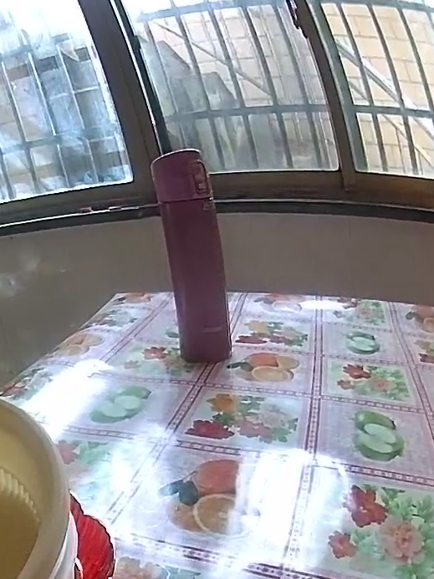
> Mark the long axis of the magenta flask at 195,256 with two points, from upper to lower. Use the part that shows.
174,151 and 207,363
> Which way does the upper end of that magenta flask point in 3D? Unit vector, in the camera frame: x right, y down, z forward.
x=-0.08, y=-0.97, z=-0.23
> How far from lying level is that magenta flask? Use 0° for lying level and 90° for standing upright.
88 degrees.
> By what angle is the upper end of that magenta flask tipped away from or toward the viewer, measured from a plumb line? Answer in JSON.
{"direction": "toward", "degrees": 2}
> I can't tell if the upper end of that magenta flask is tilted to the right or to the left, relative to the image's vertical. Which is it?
Left.
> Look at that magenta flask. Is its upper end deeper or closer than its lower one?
Closer.
